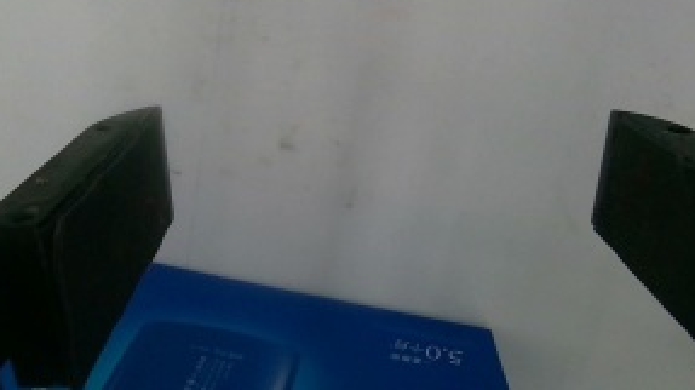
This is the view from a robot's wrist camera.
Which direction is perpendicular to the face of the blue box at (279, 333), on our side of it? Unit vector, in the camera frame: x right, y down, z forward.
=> x=0.17, y=-0.92, z=-0.35
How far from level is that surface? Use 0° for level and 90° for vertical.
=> 89 degrees
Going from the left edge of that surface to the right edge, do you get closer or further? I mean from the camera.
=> further
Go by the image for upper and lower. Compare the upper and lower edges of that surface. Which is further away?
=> upper
